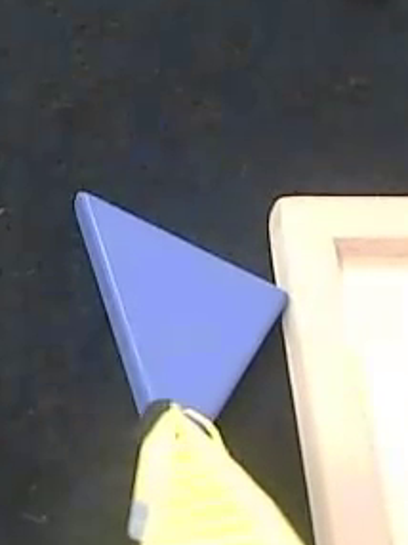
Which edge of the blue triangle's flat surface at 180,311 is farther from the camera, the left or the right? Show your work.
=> Normal (right, down, forward): [0.19, -0.51, -0.84]
Result: right
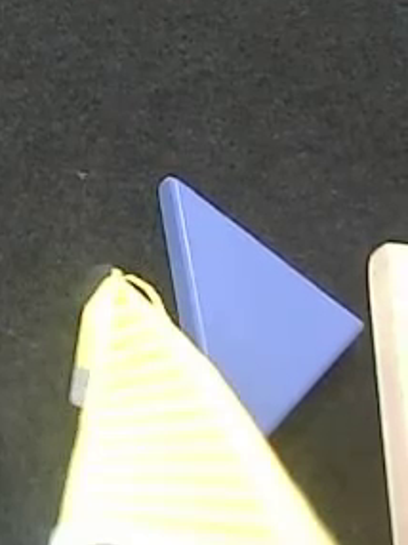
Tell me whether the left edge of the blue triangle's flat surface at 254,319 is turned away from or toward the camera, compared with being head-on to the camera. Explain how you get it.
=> Normal (right, down, forward): [0.33, -0.43, -0.84]
Result: toward
